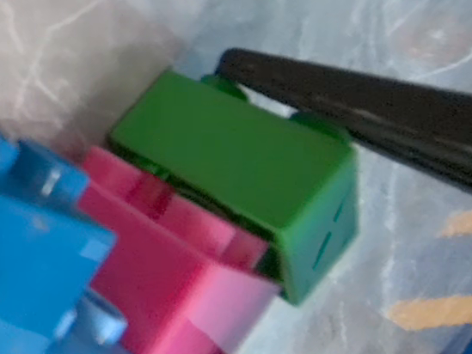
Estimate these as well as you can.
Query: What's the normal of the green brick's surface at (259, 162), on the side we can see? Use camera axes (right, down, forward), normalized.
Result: (-0.04, -0.45, -0.89)
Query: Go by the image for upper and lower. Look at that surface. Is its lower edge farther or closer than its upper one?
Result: closer
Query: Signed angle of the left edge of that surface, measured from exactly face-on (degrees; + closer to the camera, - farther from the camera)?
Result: -1
